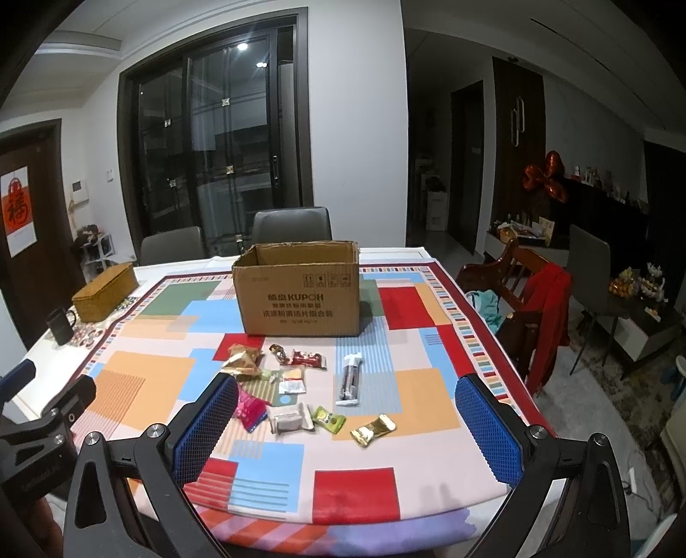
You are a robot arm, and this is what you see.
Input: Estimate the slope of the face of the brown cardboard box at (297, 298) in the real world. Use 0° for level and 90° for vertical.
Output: 88 degrees
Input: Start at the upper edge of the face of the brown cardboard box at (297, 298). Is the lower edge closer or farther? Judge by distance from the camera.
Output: farther
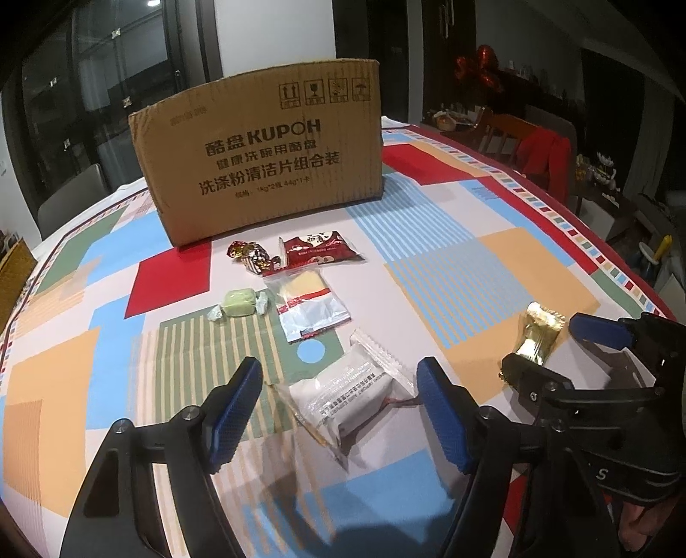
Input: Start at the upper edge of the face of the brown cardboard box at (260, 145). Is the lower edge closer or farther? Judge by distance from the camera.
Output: farther
